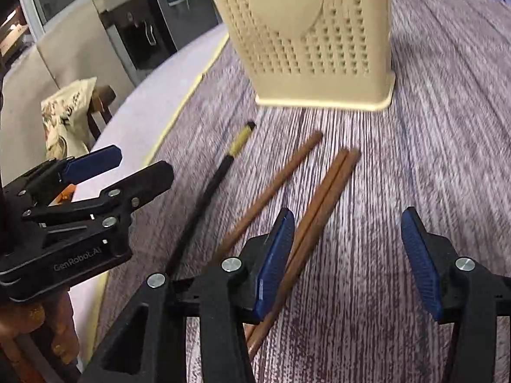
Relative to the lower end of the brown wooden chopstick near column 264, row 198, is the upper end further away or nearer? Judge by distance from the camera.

Further away

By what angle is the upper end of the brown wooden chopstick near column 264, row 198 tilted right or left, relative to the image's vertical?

39° right

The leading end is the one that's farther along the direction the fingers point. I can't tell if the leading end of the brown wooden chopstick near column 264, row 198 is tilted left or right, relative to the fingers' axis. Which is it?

Right

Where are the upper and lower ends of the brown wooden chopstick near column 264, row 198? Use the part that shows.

column 320, row 131 and column 210, row 265

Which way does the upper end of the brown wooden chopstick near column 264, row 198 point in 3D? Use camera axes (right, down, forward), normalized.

[0.64, -0.75, 0.18]

